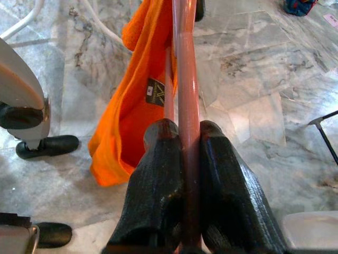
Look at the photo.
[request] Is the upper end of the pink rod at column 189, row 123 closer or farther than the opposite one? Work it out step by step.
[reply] Ends: upper column 184, row 0; lower column 194, row 246
Axis, lower to upper (right, down, forward): x=0.01, y=-0.90, z=0.43
Result: farther
